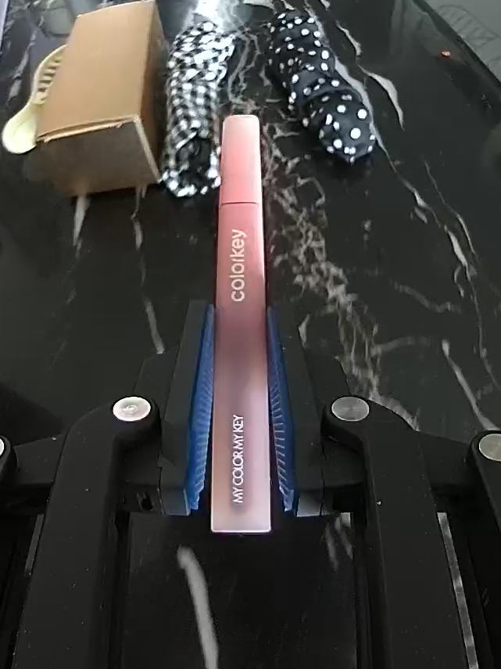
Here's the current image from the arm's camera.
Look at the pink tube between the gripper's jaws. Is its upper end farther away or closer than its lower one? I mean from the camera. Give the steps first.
Ends: upper column 243, row 116; lower column 239, row 533
Axis, lower to upper (right, down, forward): (0.00, -0.92, 0.39)
Result: farther away
